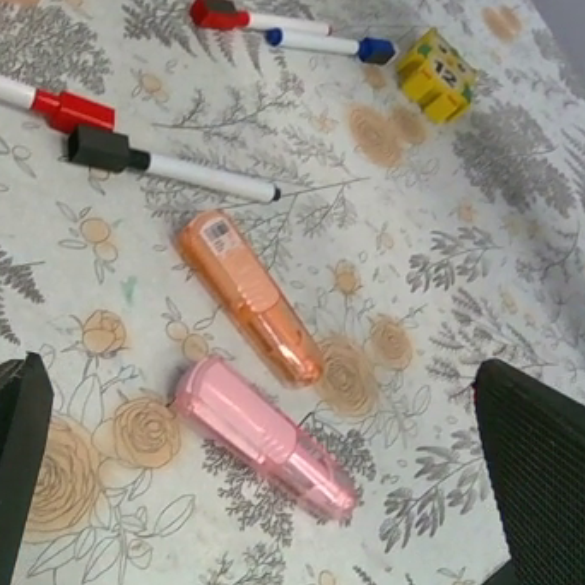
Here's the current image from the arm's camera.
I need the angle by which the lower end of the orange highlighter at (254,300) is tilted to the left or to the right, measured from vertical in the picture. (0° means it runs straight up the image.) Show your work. Ends: lower (311,383); upper (196,217)
Result: to the right by 35 degrees
